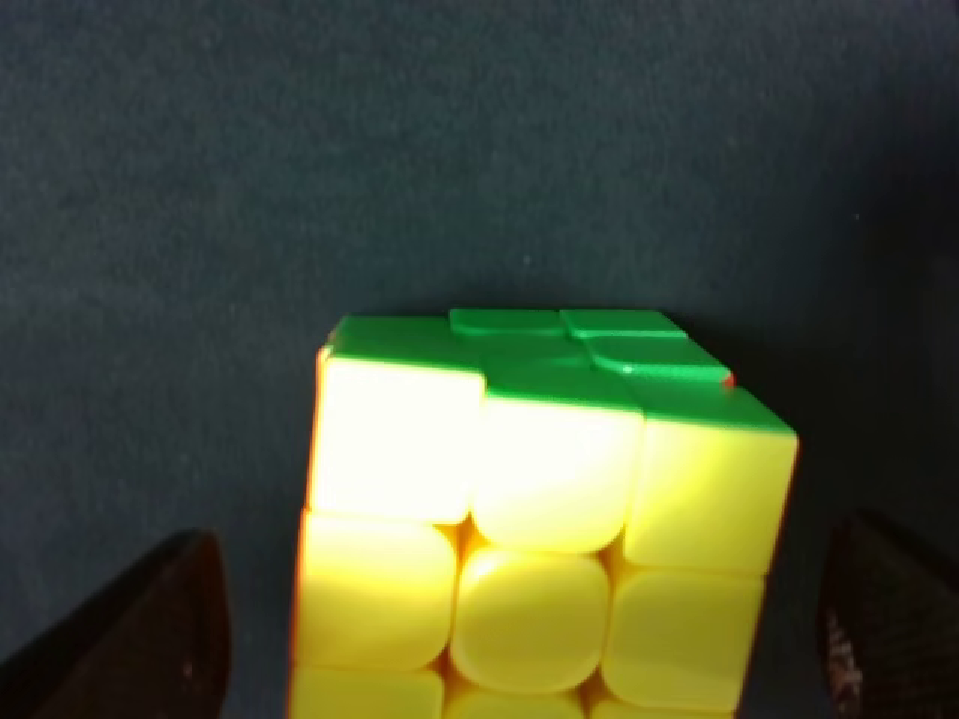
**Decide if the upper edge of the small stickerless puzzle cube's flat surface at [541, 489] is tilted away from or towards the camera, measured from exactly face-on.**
Towards the camera

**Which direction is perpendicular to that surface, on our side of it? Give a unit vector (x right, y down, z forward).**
x=0.03, y=0.21, z=-0.98

